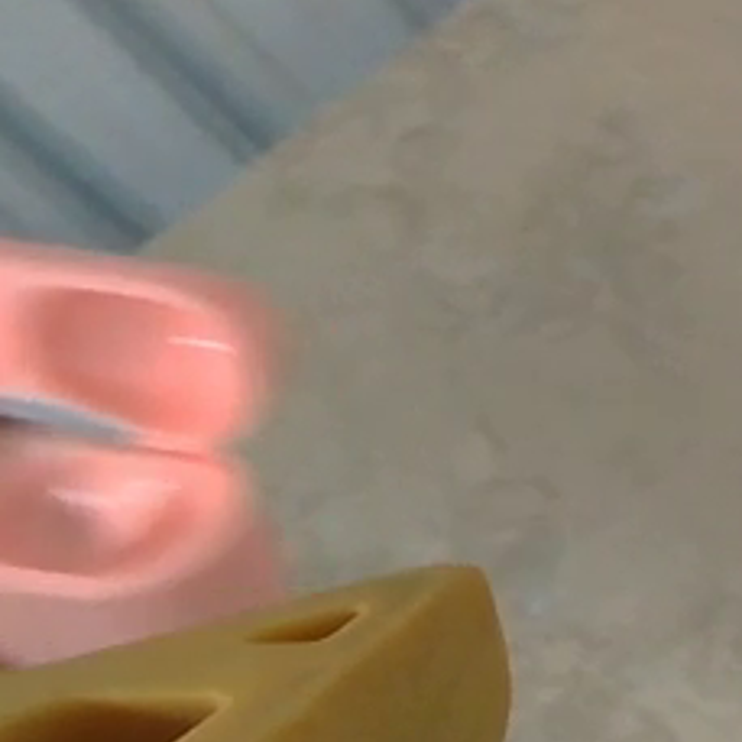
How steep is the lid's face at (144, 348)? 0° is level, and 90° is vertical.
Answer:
50 deg
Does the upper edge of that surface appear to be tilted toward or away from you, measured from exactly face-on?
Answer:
toward me
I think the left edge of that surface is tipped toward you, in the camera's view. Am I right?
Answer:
no
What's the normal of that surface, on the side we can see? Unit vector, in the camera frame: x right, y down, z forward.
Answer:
[-0.43, 0.26, -0.87]
